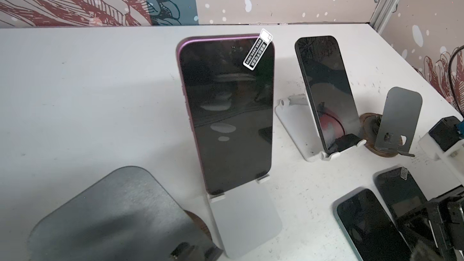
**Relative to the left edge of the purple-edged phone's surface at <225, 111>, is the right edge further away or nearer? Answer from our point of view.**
Further away.

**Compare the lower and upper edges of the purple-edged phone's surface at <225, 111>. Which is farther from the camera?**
The lower edge.

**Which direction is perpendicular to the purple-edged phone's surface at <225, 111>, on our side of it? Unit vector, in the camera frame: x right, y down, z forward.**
x=0.33, y=0.54, z=-0.78

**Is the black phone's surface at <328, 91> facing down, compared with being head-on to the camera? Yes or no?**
No.

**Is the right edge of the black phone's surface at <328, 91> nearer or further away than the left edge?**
Further away.

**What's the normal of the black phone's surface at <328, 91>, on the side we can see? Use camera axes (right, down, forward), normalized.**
x=0.21, y=-0.08, z=-0.97

